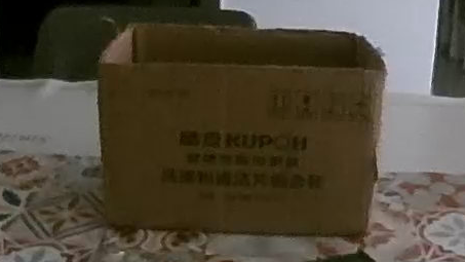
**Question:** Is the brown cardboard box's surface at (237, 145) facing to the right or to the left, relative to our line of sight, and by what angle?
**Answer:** Left by 3 degrees

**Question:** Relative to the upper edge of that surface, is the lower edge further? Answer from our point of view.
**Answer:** Yes

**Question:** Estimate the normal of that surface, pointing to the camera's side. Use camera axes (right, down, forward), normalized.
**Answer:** (-0.06, 0.38, -0.92)

